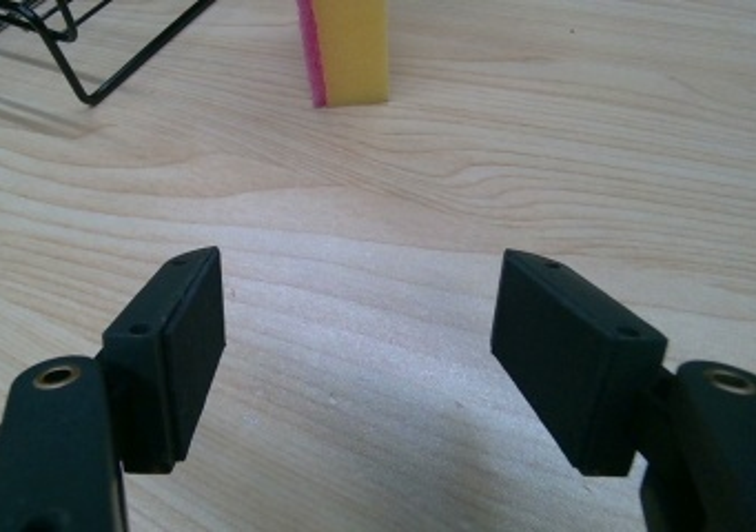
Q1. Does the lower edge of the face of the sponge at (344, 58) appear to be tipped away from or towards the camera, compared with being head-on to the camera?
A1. away

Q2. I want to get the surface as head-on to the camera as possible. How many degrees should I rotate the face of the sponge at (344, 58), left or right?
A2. turn it left by 1 deg

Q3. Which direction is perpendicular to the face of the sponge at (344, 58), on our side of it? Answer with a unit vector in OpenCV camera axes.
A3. (0.05, 0.84, -0.54)

